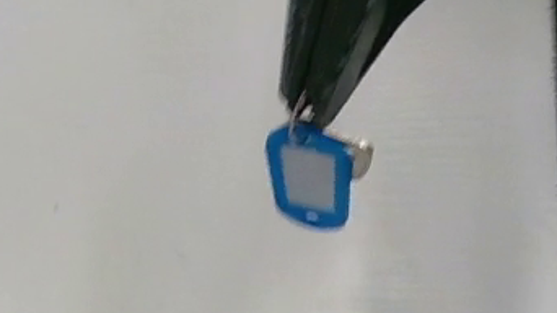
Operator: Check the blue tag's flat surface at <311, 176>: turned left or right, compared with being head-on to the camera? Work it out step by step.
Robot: Normal (right, down, forward): x=-0.32, y=0.72, z=-0.61
Result: Left
